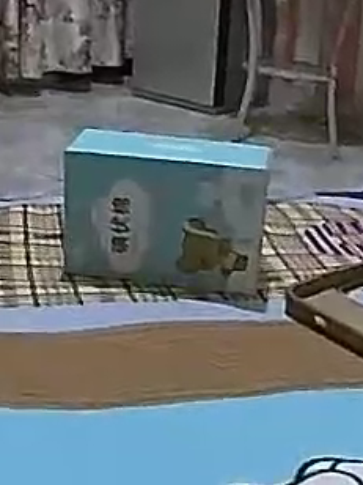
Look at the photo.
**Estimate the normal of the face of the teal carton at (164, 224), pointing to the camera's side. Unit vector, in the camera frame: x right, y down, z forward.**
(-0.14, 0.30, -0.94)

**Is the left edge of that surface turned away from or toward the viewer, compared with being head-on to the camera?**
Away

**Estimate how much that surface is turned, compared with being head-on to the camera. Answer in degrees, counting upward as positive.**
-17

